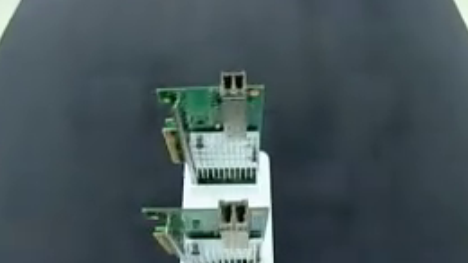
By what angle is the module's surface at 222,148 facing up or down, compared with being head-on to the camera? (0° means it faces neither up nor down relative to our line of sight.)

down by 58°

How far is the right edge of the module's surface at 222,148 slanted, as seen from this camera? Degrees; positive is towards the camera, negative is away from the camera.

3

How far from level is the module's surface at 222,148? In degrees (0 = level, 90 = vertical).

87°

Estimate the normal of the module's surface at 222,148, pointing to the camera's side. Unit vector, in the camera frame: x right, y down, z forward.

(-0.01, 0.82, -0.57)

